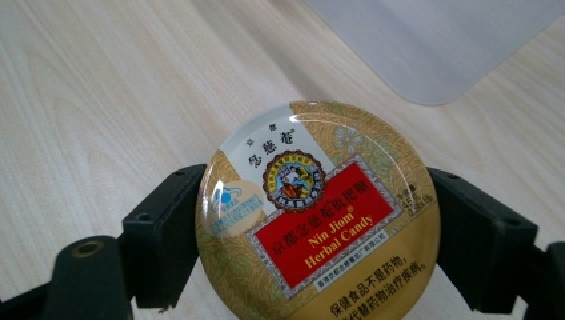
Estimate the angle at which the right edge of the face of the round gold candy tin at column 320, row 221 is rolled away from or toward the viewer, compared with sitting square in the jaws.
1° toward
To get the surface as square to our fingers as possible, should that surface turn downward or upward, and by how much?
turn it 32° down
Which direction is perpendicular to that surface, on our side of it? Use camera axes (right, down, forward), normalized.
(0.00, -0.24, -0.97)
